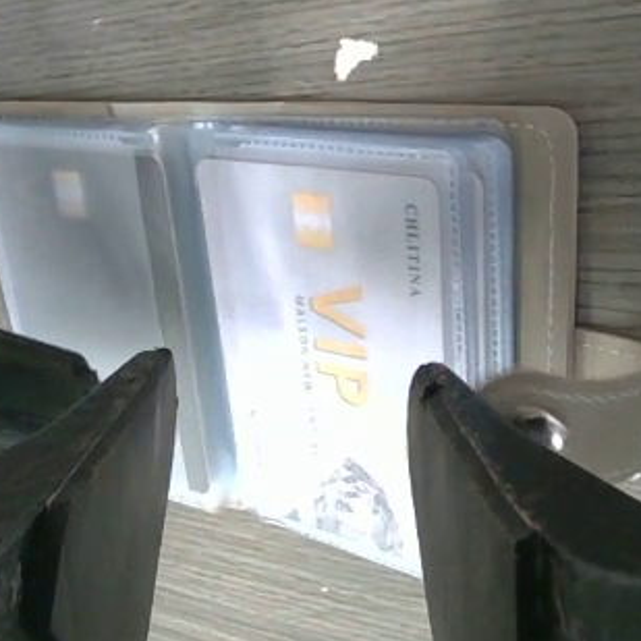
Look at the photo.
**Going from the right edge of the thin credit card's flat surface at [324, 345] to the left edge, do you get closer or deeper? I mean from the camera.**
Deeper.

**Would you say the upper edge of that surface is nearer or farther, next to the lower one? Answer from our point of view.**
Nearer.

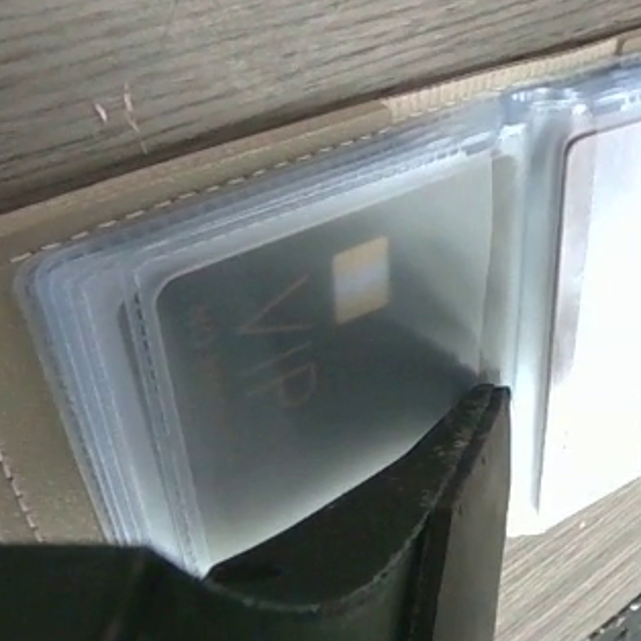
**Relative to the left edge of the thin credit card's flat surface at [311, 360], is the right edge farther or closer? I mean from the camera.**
Farther.

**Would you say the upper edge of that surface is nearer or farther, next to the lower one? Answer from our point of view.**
Nearer.

